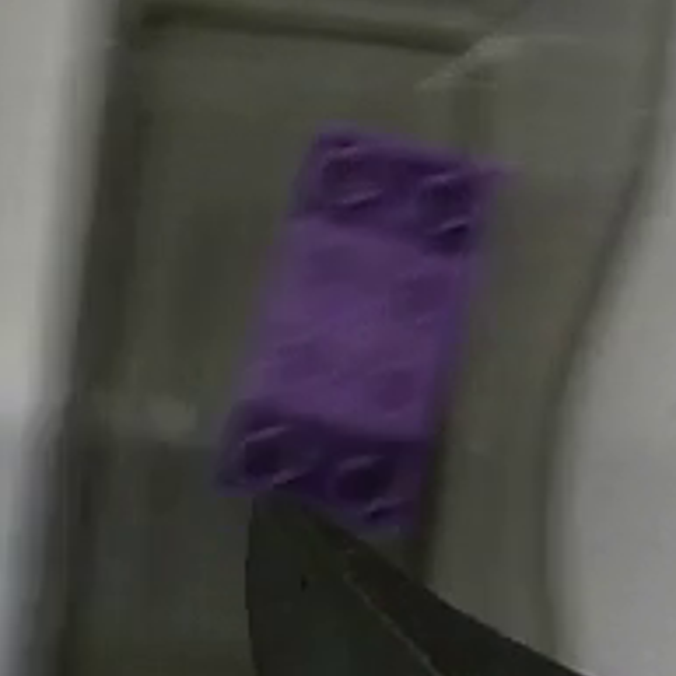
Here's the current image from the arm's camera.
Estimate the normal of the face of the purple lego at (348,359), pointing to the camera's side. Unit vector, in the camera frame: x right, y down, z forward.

(0.10, -0.02, -0.99)

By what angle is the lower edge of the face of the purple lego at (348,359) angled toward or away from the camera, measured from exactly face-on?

0 degrees

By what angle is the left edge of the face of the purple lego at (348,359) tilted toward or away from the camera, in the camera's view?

toward by 6 degrees

